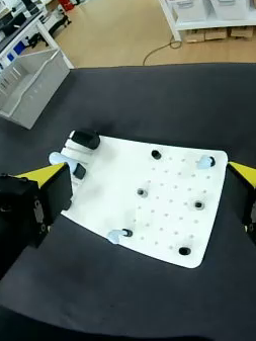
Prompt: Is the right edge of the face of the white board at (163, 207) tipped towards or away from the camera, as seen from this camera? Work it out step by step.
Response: Normal (right, down, forward): [-0.46, -0.37, -0.81]
Result: Towards the camera.

